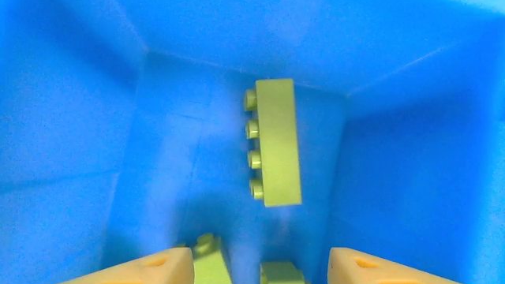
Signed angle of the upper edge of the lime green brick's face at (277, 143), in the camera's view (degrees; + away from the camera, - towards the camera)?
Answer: 1
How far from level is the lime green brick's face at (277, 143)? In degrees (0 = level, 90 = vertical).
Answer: 2 degrees
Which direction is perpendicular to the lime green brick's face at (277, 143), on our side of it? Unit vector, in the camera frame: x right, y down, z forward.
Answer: (0.07, -0.02, -1.00)
